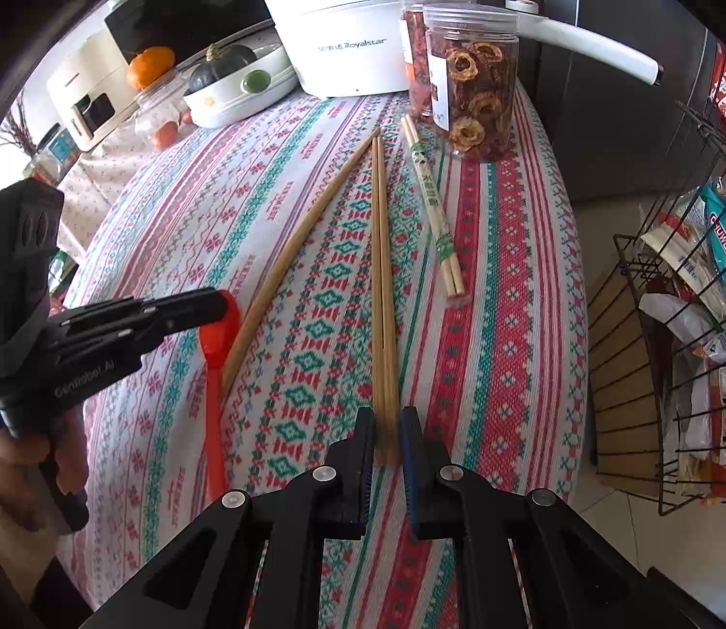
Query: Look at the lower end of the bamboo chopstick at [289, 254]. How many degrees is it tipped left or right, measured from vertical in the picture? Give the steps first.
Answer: Ends: lower [219, 393]; upper [379, 127]
Result: 31 deg left
